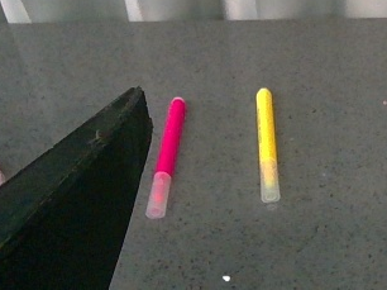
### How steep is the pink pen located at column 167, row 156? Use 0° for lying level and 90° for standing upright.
0 deg

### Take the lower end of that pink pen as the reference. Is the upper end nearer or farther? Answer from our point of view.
farther

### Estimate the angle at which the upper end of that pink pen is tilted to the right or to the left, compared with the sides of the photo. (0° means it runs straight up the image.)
to the right by 12 deg

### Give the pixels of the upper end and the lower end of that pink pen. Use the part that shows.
column 179, row 98 and column 154, row 218

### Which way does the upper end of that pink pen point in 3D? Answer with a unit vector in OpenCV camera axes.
[0.09, -0.71, 0.69]

